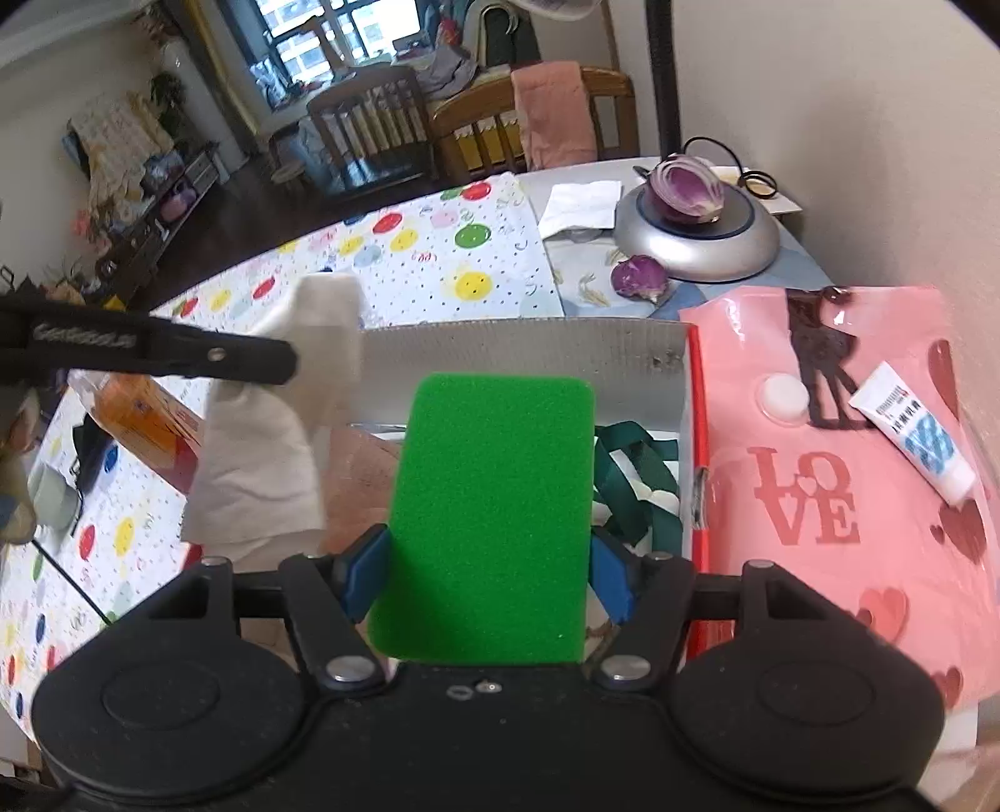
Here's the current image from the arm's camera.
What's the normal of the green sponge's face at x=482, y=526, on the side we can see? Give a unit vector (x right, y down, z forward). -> (-0.04, -0.47, -0.88)
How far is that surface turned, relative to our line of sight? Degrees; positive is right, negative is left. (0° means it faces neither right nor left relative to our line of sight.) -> -5
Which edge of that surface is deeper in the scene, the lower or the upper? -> upper
